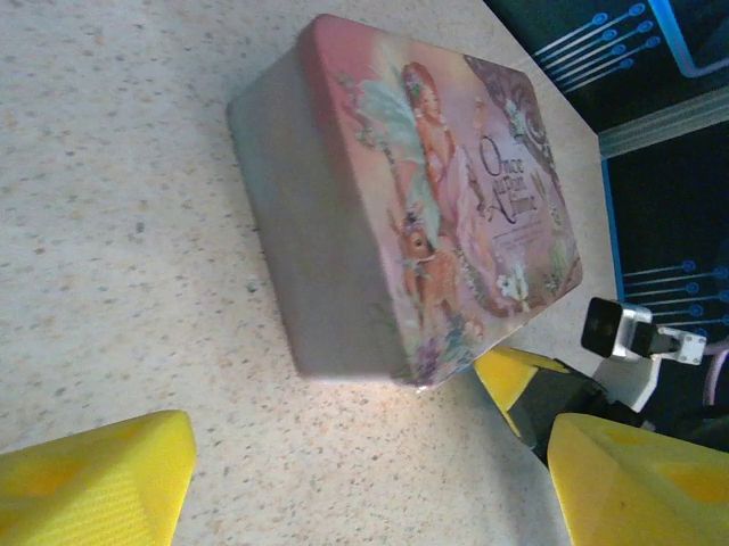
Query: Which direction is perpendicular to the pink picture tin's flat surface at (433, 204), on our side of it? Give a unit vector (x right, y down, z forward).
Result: x=0.70, y=-0.17, z=-0.70
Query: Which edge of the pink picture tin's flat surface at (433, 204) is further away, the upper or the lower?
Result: upper
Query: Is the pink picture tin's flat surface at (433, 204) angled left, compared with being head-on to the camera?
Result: no
